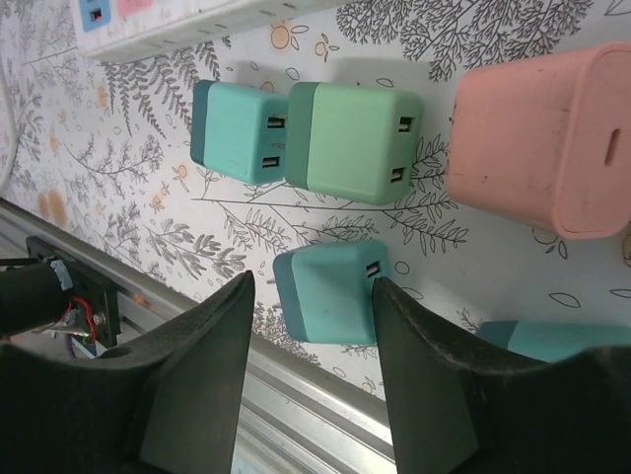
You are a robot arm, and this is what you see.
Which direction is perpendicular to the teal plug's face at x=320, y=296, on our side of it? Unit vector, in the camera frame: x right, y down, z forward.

(-0.54, 0.20, -0.82)

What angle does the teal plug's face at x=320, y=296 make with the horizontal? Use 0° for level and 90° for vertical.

6°

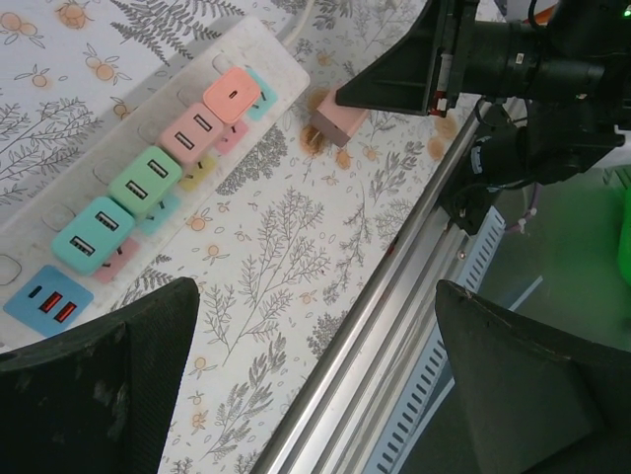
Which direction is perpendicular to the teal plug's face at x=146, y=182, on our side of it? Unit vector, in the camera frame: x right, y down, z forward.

(0.49, -0.12, -0.86)

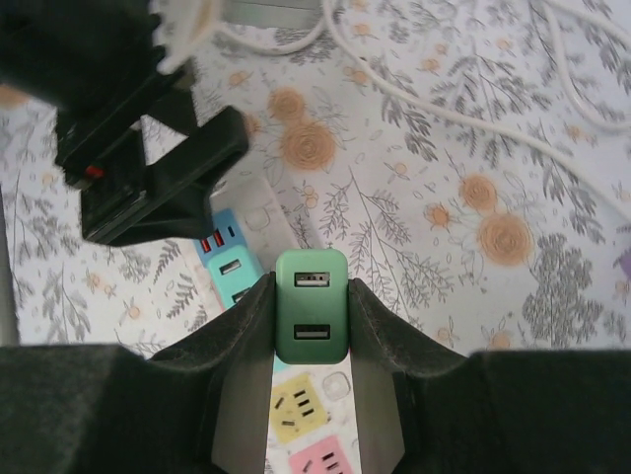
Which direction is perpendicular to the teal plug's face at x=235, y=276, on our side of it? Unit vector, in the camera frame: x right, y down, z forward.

(-0.03, -0.21, -0.98)

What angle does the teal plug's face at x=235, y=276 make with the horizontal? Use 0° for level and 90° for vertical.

0°

